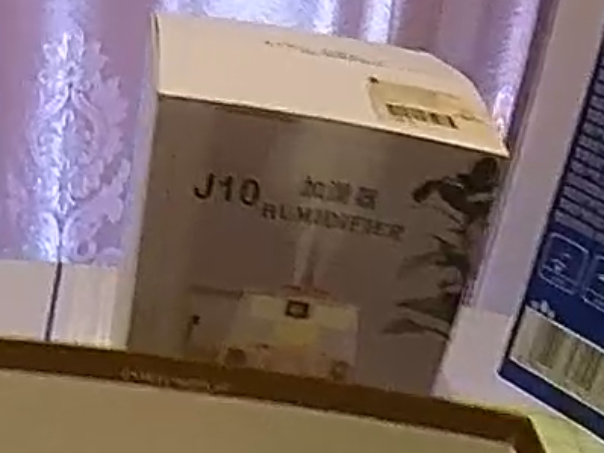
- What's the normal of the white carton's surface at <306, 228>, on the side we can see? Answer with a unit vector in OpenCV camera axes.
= x=0.11, y=0.41, z=-0.91
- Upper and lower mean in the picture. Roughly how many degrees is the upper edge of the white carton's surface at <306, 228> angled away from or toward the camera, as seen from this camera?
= toward the camera by 24°
